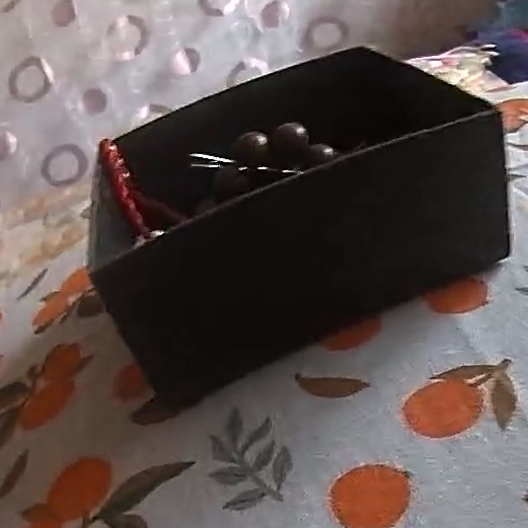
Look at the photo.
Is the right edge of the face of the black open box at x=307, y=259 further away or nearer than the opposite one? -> further away
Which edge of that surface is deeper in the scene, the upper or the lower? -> the lower edge
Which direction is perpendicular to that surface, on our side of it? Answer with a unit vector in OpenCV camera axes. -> x=0.24, y=0.45, z=-0.86
